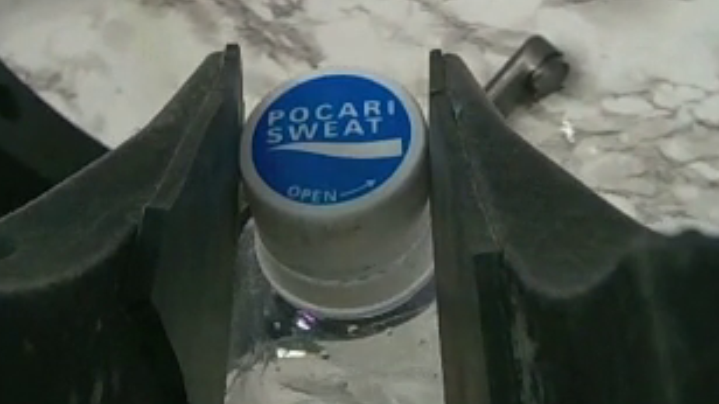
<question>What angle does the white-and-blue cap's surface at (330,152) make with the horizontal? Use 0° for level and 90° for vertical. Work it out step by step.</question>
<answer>Normal (right, down, forward): [-0.13, -0.46, -0.88]
Up: [-0.47, -0.09, -0.88]
Result: 29°</answer>
